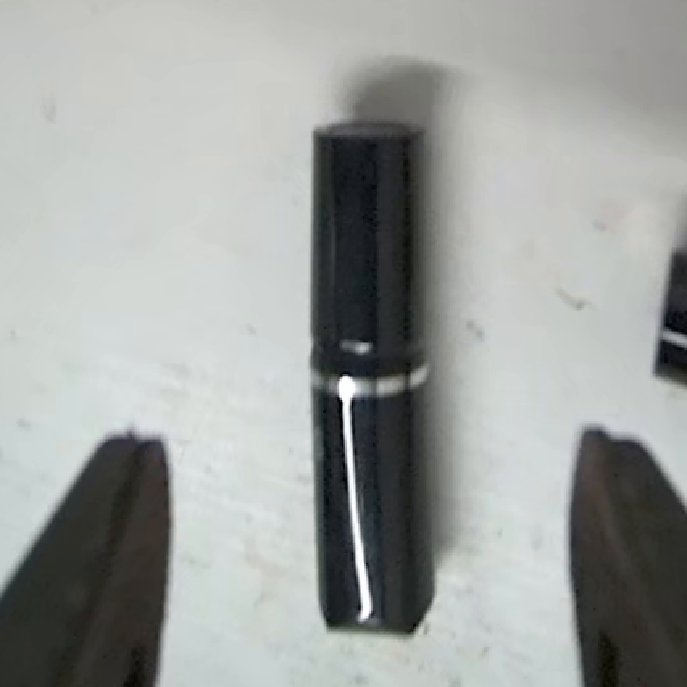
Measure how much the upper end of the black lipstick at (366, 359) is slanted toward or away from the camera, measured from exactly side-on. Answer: 15 deg toward the camera
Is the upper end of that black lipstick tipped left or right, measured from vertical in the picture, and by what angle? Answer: 1 deg left
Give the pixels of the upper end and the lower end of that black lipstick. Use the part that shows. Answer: (364, 124) and (368, 633)
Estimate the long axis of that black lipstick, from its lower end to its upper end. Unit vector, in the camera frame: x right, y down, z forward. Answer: (-0.01, -0.97, -0.24)
